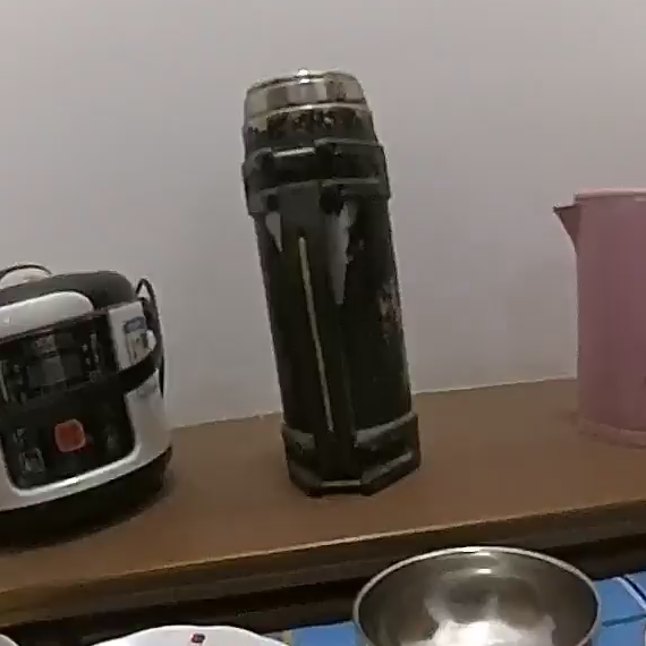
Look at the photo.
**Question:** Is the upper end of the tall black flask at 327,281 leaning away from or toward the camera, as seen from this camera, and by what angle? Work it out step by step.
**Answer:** Ends: upper 297,72; lower 353,494
Axis, lower to upper (right, down, forward): (-0.12, -0.99, -0.09)
Result: 2° toward the camera

